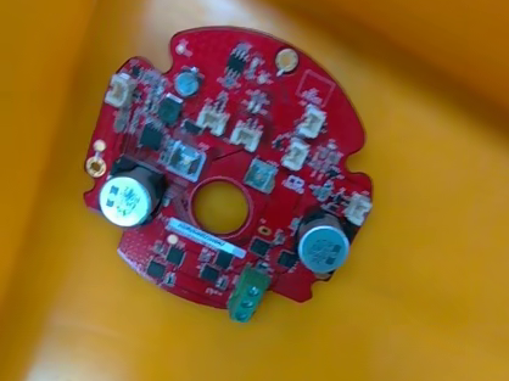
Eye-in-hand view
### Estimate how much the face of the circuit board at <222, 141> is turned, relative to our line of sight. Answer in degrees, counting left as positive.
6

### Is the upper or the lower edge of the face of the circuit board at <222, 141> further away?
lower

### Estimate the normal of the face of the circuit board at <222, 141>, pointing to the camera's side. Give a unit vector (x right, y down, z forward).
[-0.04, 0.23, -0.97]

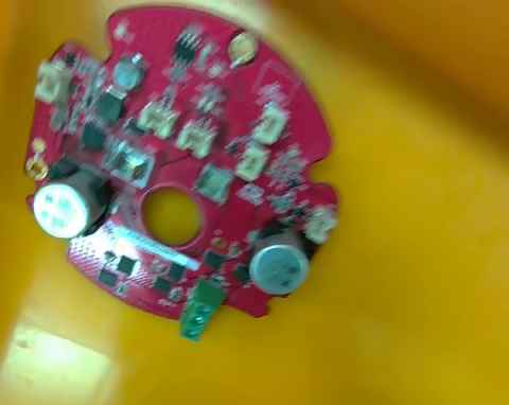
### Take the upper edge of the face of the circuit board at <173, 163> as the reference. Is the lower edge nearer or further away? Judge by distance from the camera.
further away

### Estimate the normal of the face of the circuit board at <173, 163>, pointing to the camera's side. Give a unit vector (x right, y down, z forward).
[-0.04, 0.29, -0.96]

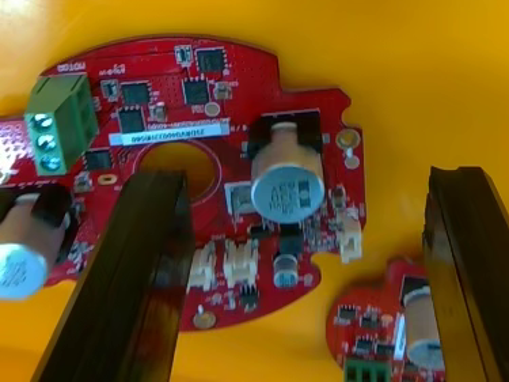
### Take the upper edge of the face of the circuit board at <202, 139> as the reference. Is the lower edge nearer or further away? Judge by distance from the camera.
further away

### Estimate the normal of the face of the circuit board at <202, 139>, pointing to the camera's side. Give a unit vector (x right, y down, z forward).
[-0.01, 0.69, -0.72]

